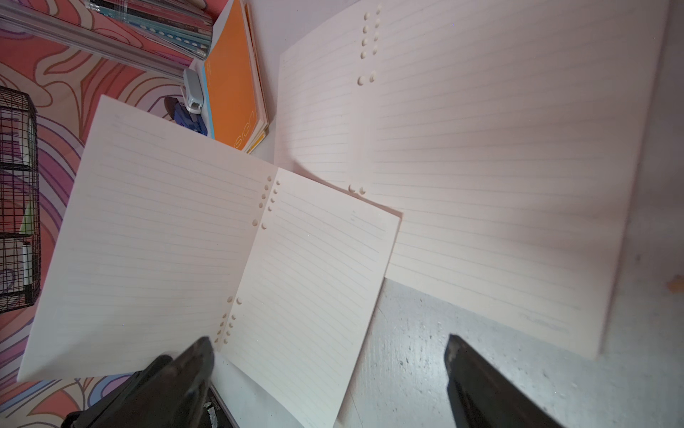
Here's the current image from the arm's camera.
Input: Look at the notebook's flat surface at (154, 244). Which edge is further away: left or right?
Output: right
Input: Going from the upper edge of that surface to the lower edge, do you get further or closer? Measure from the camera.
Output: further
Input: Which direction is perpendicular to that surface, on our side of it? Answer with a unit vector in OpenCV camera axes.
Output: (0.72, 0.29, -0.63)
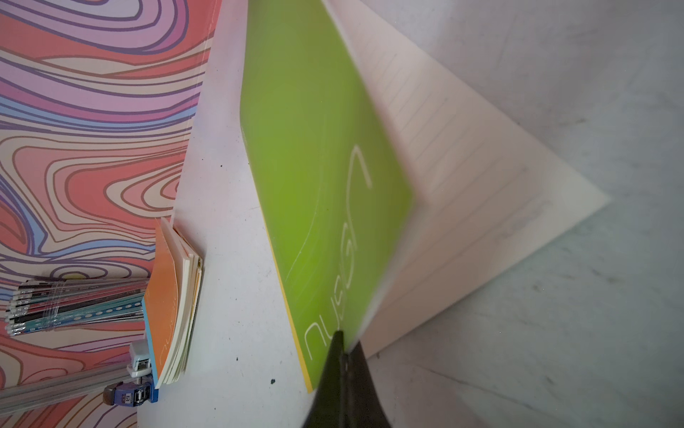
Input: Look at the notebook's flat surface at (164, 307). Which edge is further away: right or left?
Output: left
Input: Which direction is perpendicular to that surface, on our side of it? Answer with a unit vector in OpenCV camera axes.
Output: (-0.69, -0.14, -0.71)
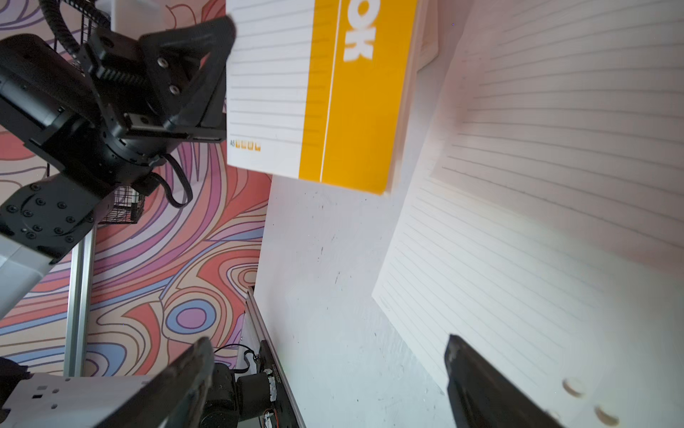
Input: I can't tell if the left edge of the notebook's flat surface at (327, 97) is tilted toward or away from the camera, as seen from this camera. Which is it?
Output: away
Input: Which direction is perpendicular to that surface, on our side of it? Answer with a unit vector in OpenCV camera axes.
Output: (-0.50, 0.14, -0.86)
